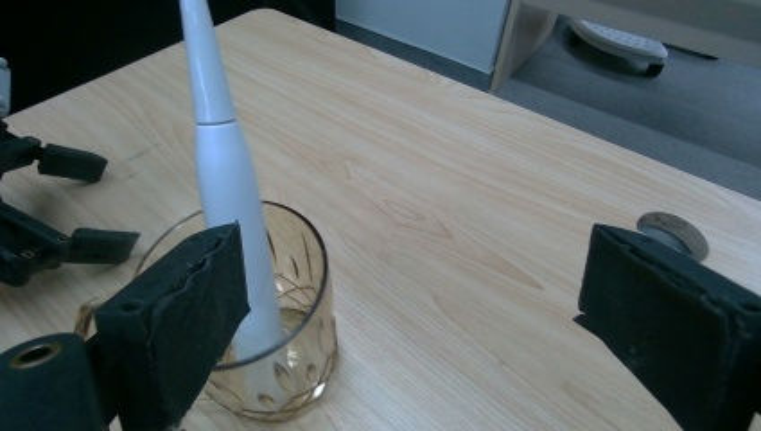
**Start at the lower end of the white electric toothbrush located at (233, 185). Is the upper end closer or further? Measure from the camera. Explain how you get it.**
Ends: upper (184, 0); lower (278, 347)
Axis, lower to upper (right, down, forward): x=-0.13, y=-0.93, z=-0.35
Result: closer

